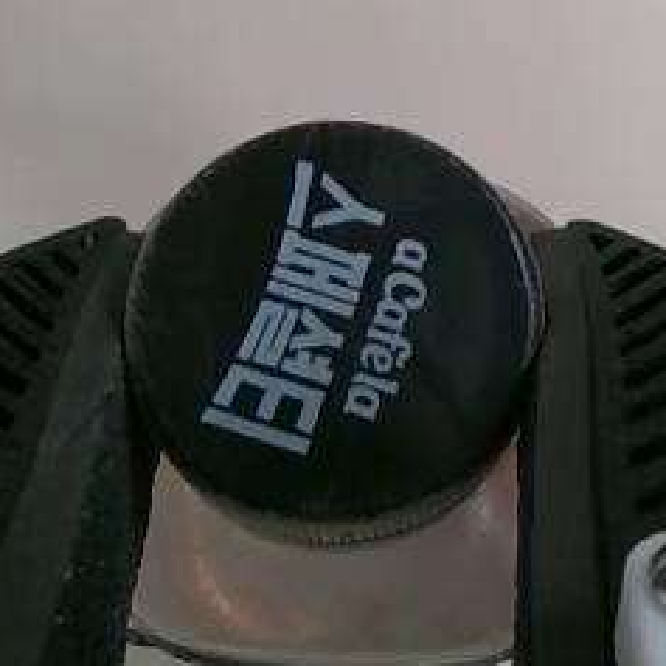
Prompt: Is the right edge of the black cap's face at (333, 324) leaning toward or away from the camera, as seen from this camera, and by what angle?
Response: 3 degrees toward the camera

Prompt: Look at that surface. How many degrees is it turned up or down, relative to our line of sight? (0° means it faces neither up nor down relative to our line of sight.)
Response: 18 degrees up

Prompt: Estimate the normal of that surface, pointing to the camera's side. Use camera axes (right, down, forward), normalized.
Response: [-0.06, -0.30, -0.95]

